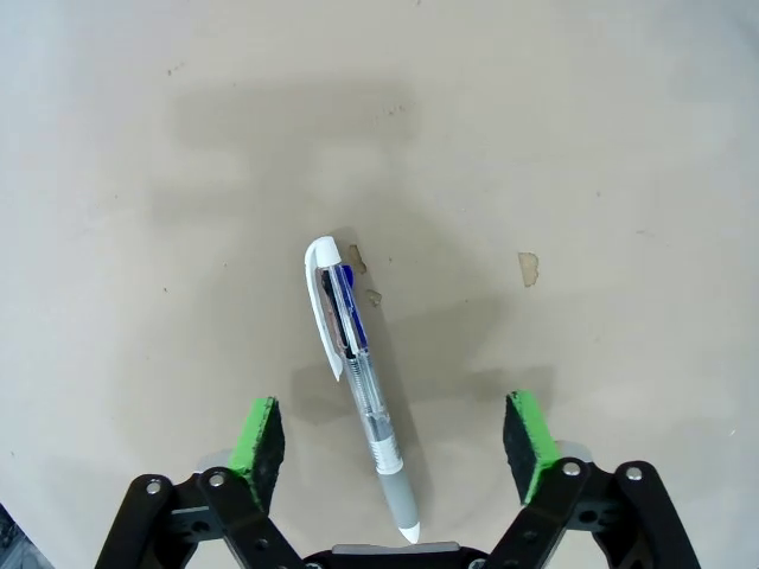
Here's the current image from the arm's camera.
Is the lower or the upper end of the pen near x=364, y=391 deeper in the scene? The lower end.
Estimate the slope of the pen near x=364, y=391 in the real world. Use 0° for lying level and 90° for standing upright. 1°.
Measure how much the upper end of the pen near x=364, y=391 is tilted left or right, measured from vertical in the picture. 18° left.
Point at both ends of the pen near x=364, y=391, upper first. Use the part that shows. x=315, y=239 and x=416, y=542
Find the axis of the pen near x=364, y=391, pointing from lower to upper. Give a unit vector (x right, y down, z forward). [-0.26, -0.93, -0.26]
